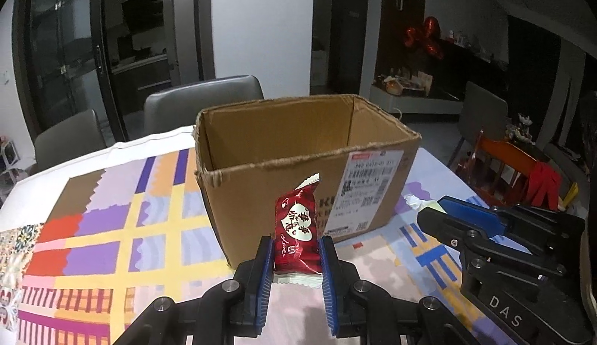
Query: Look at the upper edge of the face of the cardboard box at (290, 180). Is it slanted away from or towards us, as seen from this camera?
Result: Towards us.
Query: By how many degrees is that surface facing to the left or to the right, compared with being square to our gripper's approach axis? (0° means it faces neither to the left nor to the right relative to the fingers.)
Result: To the right by 21°.
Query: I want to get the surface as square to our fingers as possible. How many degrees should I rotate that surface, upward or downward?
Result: Turn it upward by 25°.
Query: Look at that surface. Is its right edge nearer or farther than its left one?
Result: Farther.
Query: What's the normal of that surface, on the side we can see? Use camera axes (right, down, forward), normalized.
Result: x=0.35, y=0.58, z=-0.74
